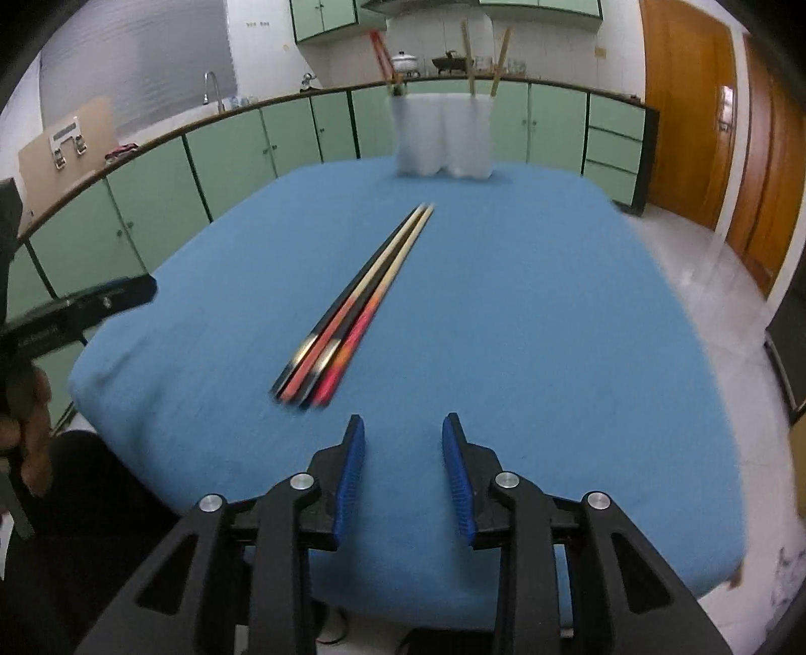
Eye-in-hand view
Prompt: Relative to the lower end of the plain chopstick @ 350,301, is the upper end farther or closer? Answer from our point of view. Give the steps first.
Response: Ends: upper 424,205; lower 281,401
Axis, lower to upper (right, down, forward): (0.33, -0.66, 0.68)
Result: Farther.

